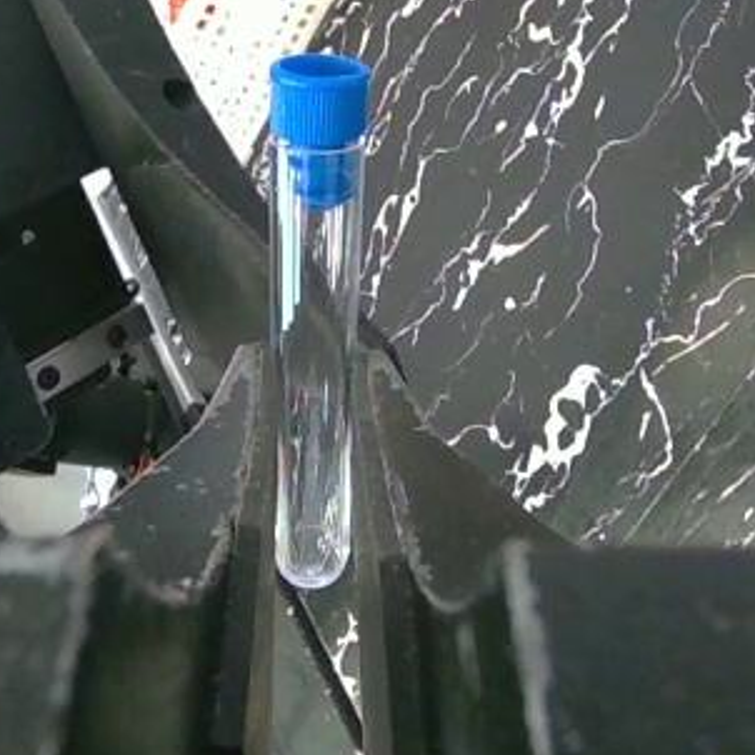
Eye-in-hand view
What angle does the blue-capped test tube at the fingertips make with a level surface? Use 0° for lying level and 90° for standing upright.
29 degrees

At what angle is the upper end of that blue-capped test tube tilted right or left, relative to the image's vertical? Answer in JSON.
{"direction": "none", "degrees": 0}

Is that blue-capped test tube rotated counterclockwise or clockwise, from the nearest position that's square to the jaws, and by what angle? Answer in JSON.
{"direction": "clockwise", "degrees": 1}

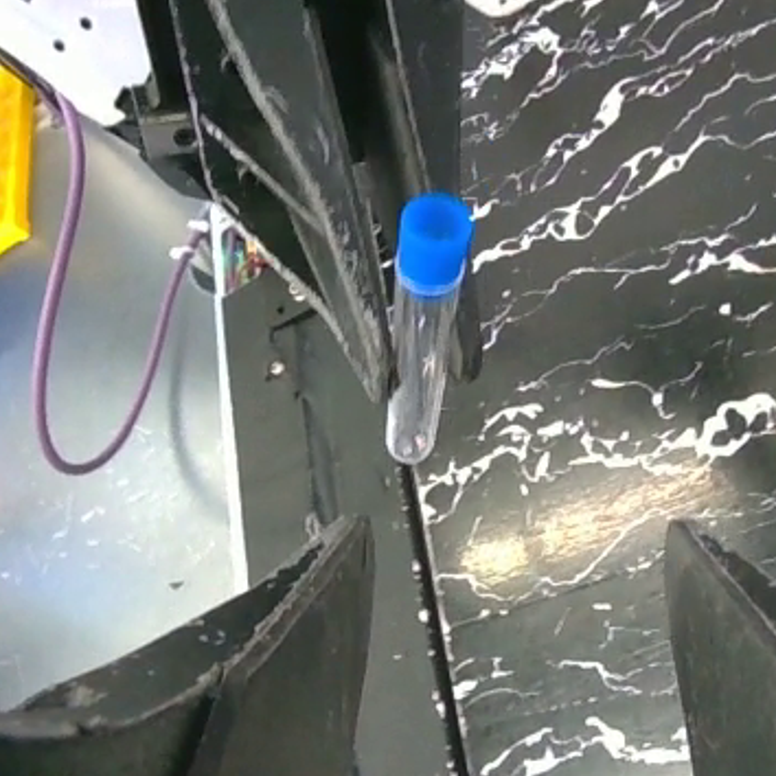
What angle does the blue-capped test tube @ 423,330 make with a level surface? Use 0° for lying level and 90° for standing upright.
51 degrees

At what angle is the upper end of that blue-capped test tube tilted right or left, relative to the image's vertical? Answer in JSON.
{"direction": "right", "degrees": 6}

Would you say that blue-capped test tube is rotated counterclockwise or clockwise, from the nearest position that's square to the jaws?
clockwise

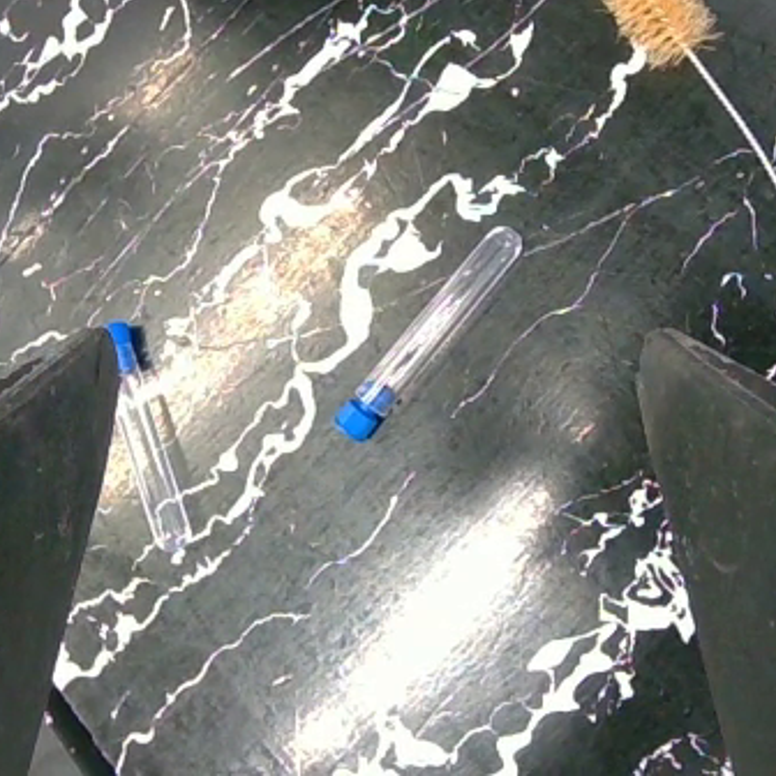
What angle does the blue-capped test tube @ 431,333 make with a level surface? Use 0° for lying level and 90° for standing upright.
2 degrees

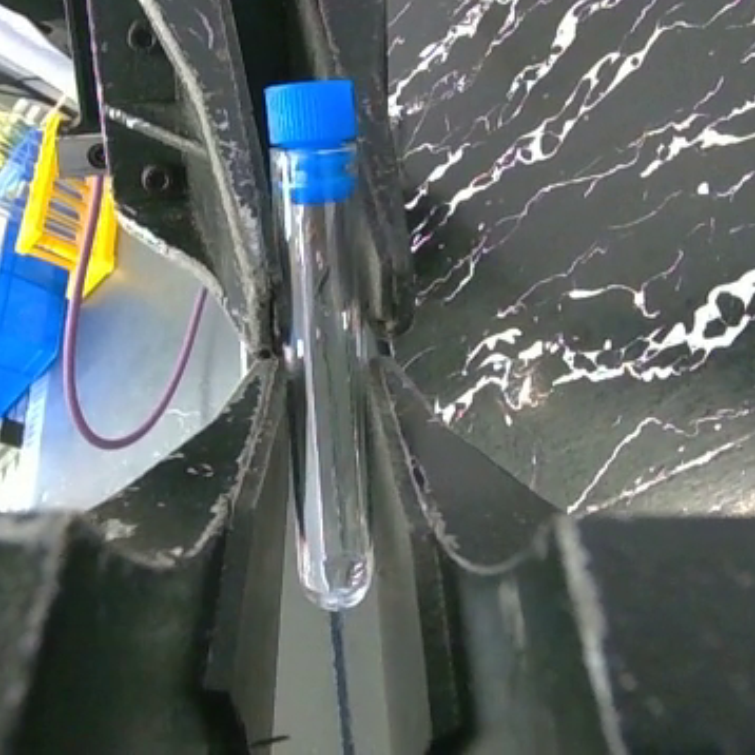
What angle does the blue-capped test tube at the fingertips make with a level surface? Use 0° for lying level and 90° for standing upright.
34 degrees

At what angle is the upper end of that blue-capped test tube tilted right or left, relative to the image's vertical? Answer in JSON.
{"direction": "left", "degrees": 3}

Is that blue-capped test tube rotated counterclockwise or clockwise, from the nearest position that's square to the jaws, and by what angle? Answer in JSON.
{"direction": "counterclockwise", "degrees": 3}

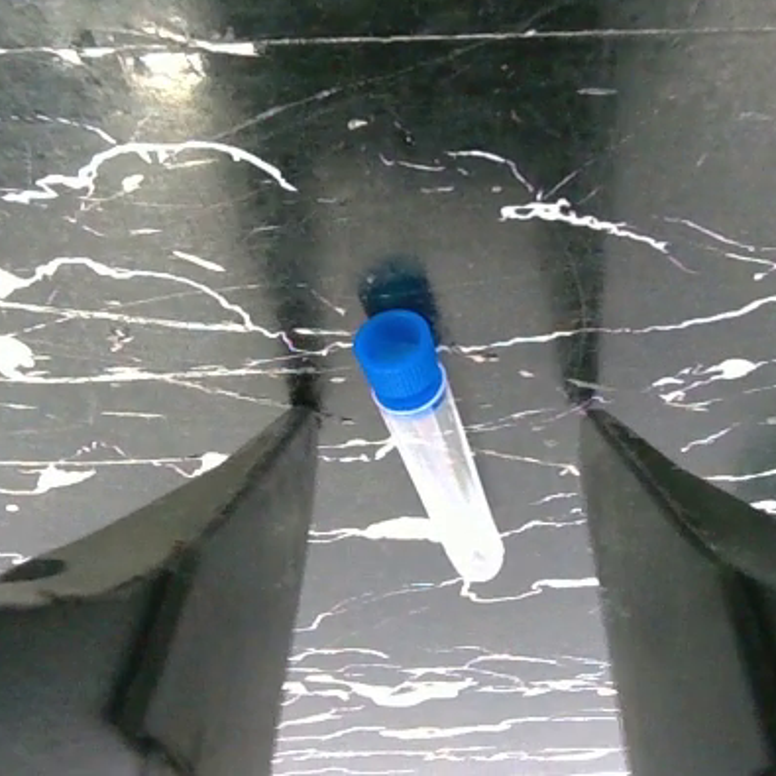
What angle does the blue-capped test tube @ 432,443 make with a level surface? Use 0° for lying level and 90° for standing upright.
2 degrees

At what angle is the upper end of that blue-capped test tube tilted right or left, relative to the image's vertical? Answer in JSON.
{"direction": "left", "degrees": 21}

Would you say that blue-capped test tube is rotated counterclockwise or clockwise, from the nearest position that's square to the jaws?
counterclockwise

